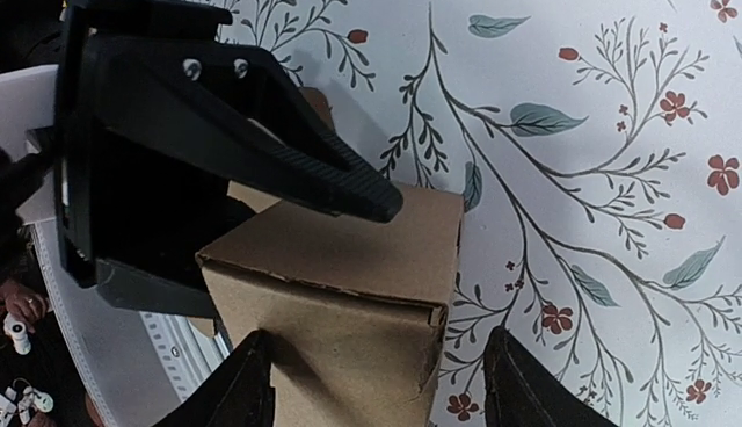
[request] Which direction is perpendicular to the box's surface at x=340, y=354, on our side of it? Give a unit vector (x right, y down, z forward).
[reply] (-0.29, 0.48, -0.83)
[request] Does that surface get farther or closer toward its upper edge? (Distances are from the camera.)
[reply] closer
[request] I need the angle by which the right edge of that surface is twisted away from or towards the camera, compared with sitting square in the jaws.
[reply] 17 deg towards
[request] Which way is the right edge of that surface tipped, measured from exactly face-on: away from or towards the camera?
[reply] towards
